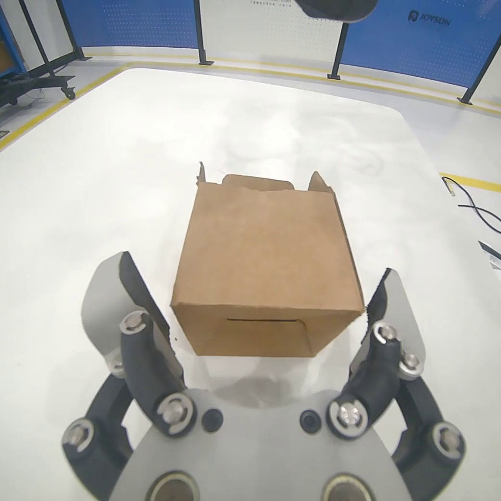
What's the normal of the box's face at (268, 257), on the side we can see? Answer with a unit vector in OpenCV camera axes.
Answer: [0.02, -0.59, -0.81]
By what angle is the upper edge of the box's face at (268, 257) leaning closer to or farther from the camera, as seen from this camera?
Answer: 35° farther
